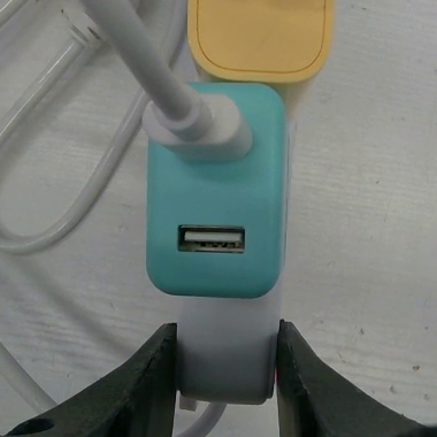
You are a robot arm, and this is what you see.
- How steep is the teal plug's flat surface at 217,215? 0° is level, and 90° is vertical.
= 8 degrees
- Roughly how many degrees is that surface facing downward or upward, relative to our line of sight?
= 5 degrees down
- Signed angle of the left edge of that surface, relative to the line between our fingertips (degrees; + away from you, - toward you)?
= -2
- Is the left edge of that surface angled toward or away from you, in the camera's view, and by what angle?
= 2 degrees away
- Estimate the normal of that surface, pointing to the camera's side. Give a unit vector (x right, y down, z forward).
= x=-0.03, y=0.10, z=-0.99
